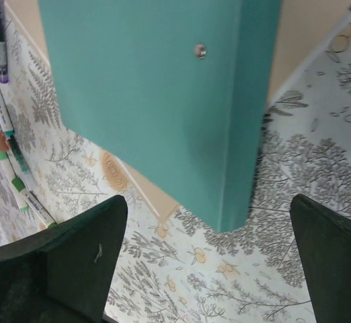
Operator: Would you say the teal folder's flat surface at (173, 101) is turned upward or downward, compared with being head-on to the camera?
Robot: Down
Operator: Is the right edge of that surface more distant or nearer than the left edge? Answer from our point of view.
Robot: Nearer
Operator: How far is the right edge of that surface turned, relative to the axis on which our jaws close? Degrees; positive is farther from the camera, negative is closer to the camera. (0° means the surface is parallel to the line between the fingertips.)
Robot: -46
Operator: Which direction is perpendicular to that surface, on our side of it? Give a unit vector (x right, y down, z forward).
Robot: x=-0.79, y=0.30, z=-0.53
